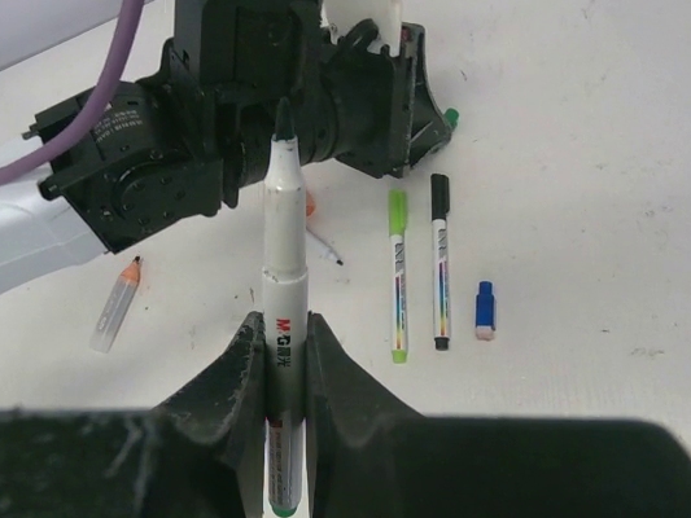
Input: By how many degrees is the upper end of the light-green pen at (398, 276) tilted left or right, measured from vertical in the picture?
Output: Left by 1°.
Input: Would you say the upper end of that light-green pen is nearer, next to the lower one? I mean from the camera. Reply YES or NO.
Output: NO
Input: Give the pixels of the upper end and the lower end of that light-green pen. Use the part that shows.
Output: (396, 189) and (400, 363)
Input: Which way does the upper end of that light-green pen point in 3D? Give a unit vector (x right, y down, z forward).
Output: x=0.02, y=-0.93, z=0.38
